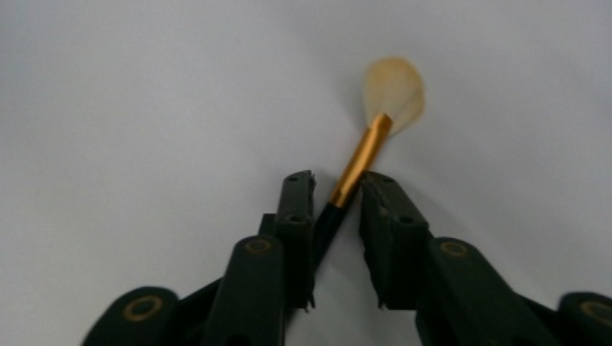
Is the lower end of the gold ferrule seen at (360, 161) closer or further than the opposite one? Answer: Closer.
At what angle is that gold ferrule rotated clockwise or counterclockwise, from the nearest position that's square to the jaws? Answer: 32° CW.
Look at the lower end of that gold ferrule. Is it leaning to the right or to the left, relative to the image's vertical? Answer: Left.
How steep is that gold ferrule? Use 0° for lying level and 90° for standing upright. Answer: 2°.
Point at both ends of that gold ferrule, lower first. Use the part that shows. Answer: (335, 205) and (387, 115)
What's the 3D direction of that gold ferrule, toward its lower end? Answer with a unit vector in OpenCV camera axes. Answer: [-0.50, 0.86, -0.10]
